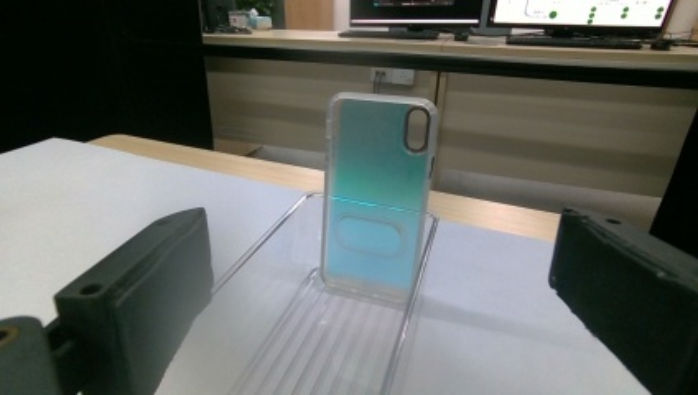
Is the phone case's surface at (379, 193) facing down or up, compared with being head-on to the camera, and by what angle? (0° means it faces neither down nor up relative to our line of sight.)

Down by 22°.

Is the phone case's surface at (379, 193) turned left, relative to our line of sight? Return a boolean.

True

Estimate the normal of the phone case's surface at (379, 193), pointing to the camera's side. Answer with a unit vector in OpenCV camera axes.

[-0.29, 0.38, -0.88]

